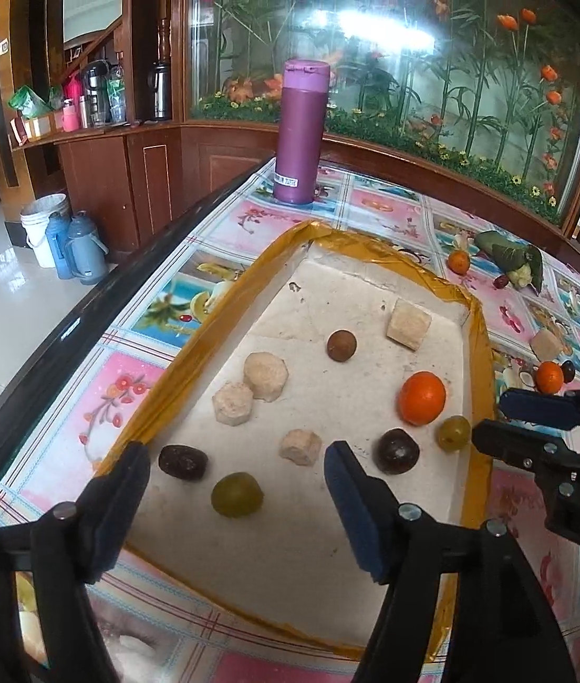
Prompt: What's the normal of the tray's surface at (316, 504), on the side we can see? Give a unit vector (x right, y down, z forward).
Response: x=0.16, y=-0.67, z=-0.72

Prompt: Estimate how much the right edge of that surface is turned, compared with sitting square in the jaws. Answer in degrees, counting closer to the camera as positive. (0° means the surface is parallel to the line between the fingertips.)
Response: -1

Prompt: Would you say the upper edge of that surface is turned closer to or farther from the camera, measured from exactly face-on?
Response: Farther.

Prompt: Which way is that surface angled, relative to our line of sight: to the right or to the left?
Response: Right.

